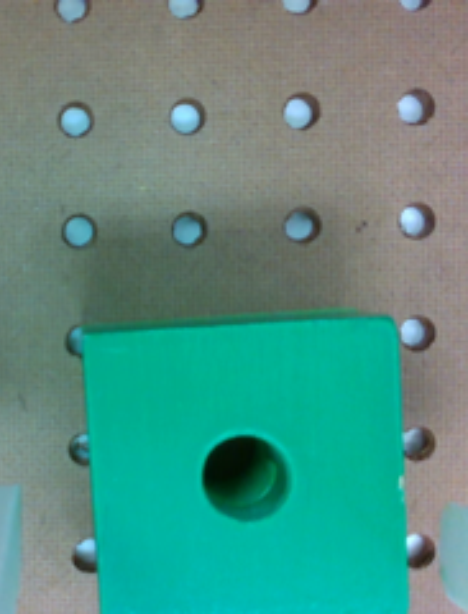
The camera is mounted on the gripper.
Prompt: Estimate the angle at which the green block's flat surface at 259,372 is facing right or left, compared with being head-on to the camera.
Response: 13° right

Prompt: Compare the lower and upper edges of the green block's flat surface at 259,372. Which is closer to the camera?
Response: the upper edge

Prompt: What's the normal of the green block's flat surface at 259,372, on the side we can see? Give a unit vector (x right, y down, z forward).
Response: (0.19, 0.07, -0.98)

